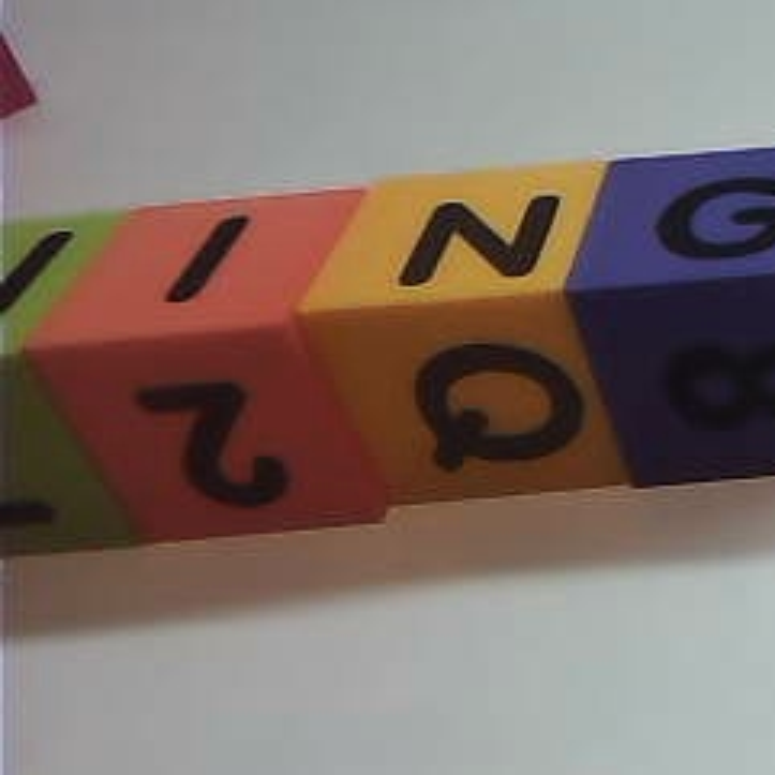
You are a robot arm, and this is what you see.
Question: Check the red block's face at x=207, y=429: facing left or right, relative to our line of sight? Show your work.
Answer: Normal (right, down, forward): (-0.22, 0.60, -0.77)
Result: left

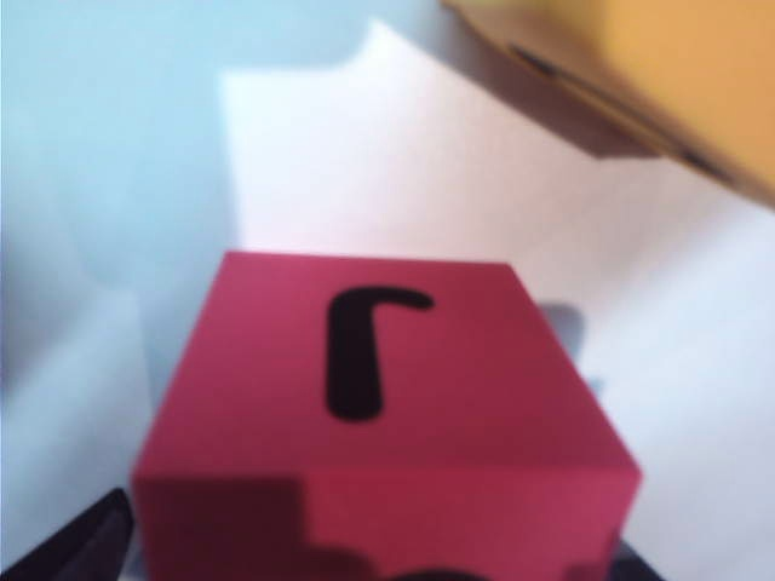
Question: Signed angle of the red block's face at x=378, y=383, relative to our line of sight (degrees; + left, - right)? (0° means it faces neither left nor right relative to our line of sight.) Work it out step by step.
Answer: Normal (right, down, forward): (0.11, -0.87, -0.48)
Result: -9

